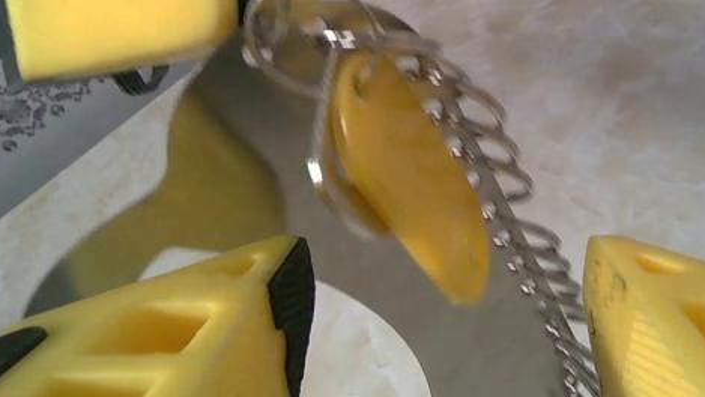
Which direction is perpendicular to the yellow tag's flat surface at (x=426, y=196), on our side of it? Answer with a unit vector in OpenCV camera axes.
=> x=0.57, y=0.15, z=-0.81
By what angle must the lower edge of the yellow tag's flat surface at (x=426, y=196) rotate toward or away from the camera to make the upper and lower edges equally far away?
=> turn it toward the camera by 11 deg
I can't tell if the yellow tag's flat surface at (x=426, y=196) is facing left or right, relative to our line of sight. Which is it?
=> right
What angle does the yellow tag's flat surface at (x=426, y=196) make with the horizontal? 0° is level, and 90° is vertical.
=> 80 deg
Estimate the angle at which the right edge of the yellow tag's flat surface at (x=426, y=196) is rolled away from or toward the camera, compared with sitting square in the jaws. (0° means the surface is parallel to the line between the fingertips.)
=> away from the camera by 43 deg
